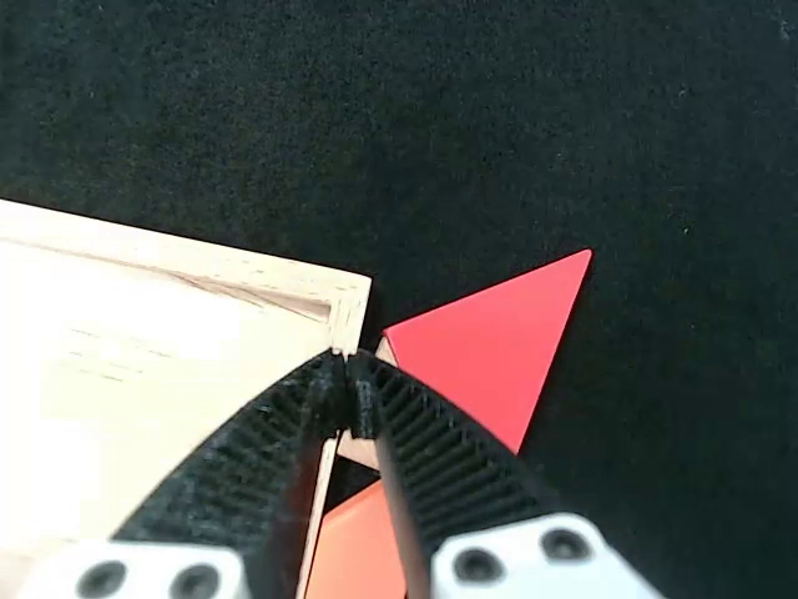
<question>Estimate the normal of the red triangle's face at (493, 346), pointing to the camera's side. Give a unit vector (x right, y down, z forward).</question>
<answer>(0.09, -0.13, -0.99)</answer>
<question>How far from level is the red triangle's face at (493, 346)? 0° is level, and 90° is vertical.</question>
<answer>2 degrees</answer>
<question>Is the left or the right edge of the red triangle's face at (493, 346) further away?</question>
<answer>right</answer>
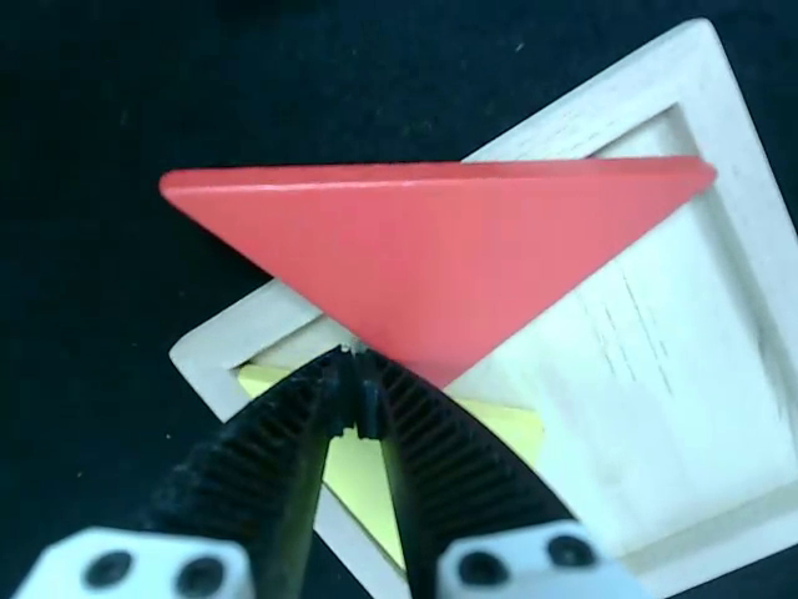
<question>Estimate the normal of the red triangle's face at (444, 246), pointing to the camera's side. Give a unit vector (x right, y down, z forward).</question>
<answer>(0.04, 0.52, -0.85)</answer>
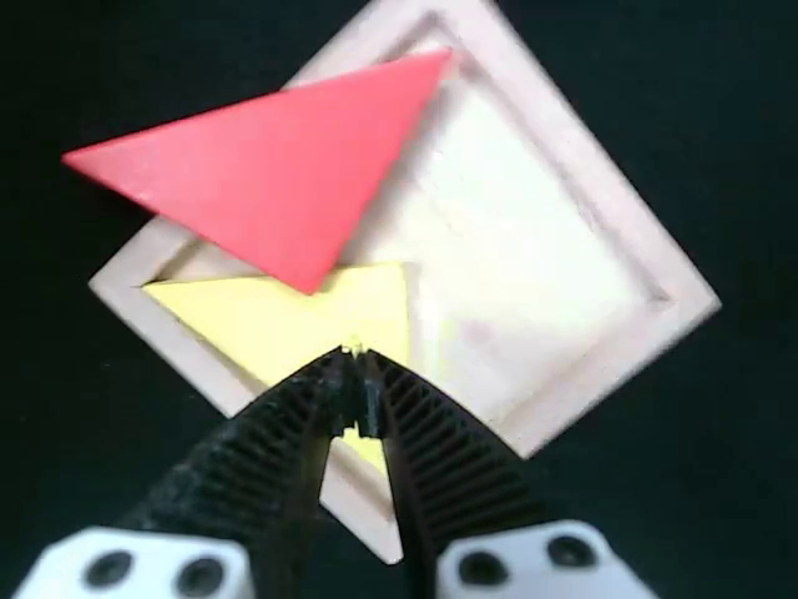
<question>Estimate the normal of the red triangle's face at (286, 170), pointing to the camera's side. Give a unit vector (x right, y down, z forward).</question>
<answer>(0.14, 0.27, -0.95)</answer>
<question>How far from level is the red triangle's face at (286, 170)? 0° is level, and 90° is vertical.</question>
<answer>5 degrees</answer>
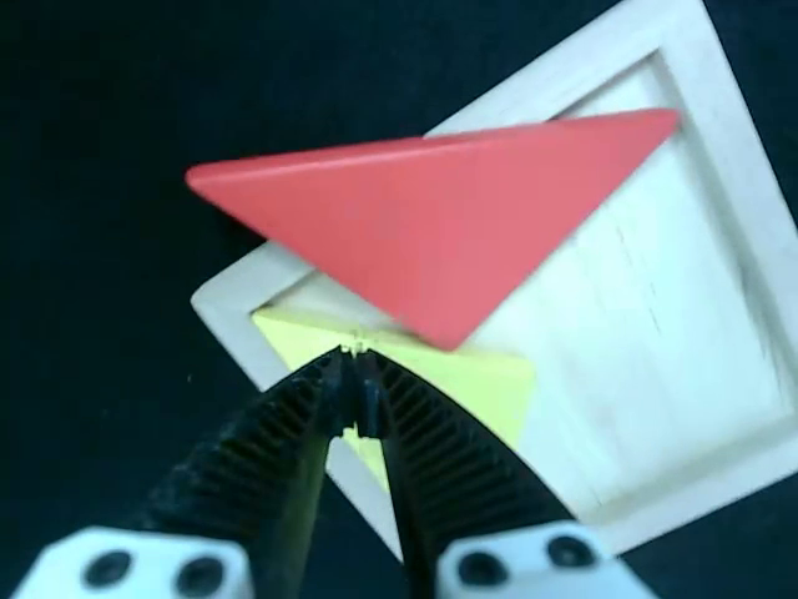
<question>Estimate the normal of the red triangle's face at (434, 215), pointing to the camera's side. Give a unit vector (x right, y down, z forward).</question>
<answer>(0.06, 0.43, -0.90)</answer>
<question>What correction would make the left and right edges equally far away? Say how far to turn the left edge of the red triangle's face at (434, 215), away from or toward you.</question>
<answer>turn it 7 degrees away from me</answer>
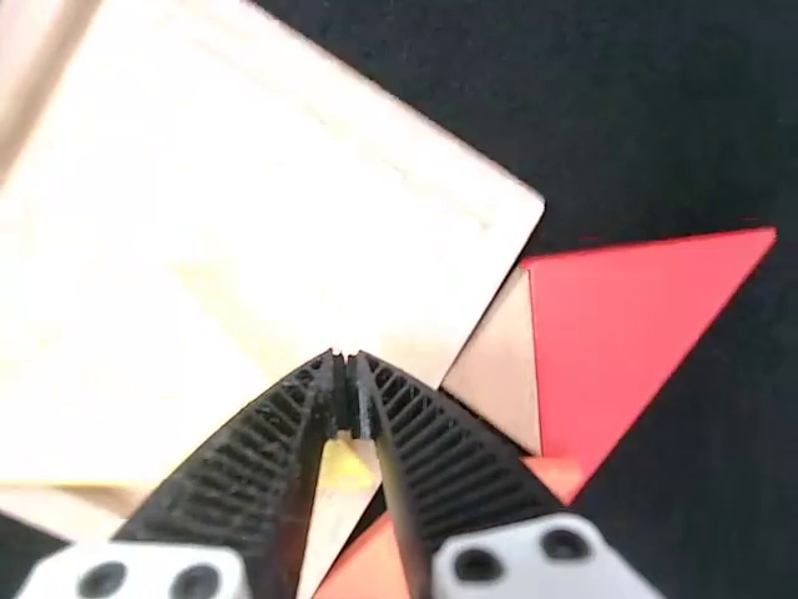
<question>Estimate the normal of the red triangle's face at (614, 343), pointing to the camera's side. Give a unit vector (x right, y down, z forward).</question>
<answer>(0.10, 0.15, -0.98)</answer>
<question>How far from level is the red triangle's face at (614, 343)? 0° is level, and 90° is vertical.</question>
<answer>4 degrees</answer>
